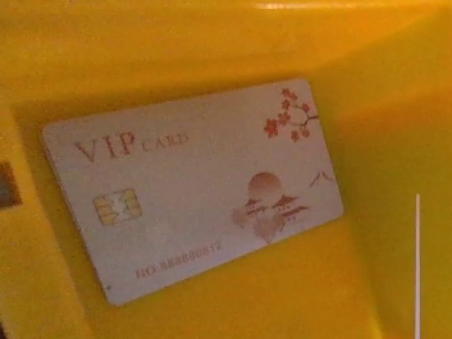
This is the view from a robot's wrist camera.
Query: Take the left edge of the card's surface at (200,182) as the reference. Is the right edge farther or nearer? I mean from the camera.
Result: farther
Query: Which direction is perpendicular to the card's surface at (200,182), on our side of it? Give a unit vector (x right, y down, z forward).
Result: (0.34, -0.06, -0.94)
